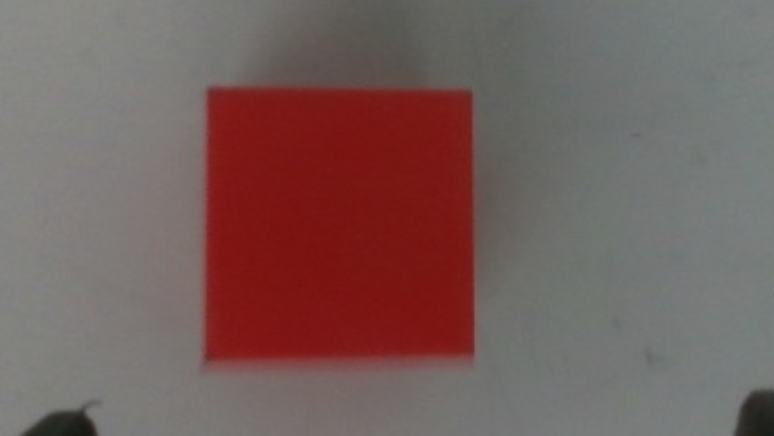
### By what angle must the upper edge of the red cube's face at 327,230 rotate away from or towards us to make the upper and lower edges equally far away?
turn it towards us by 2°

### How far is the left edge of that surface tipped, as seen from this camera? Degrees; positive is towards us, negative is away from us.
4

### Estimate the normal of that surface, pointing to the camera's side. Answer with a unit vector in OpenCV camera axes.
x=0.13, y=-0.04, z=-0.99

